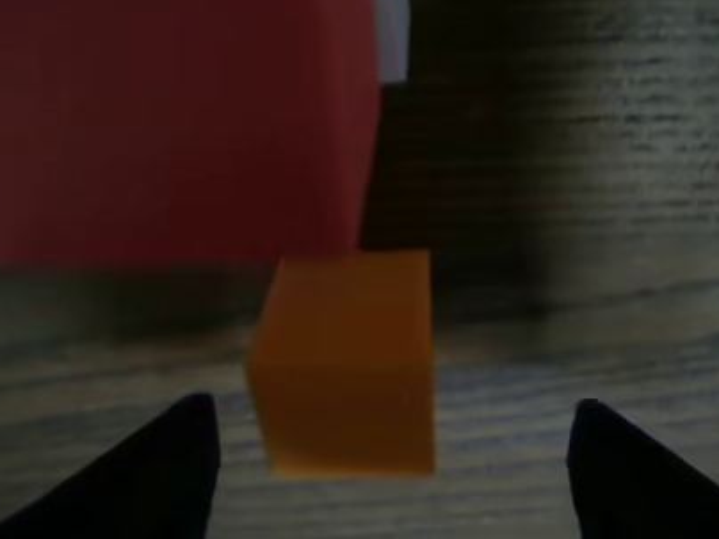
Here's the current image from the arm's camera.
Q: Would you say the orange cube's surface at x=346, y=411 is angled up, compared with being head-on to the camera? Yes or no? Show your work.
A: Normal (right, down, forward): x=-0.09, y=0.51, z=-0.85
Result: No
